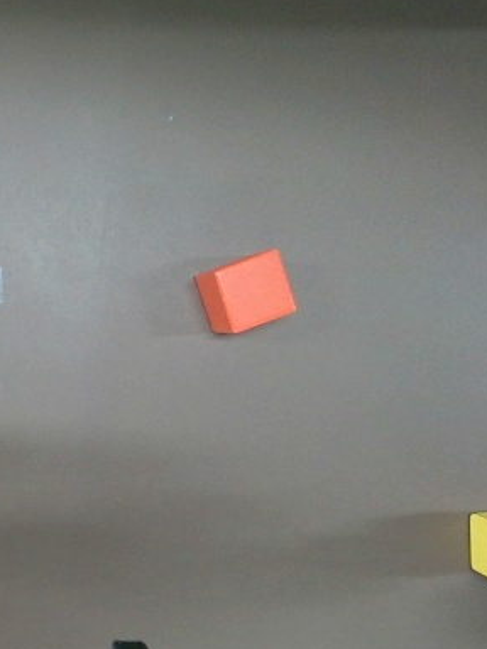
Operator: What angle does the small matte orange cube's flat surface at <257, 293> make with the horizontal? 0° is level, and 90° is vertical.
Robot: 2 deg
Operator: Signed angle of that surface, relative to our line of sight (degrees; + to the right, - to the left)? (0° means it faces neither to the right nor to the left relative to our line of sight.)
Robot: 20
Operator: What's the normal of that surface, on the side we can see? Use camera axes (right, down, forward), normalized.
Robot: x=0.32, y=0.01, z=-0.95
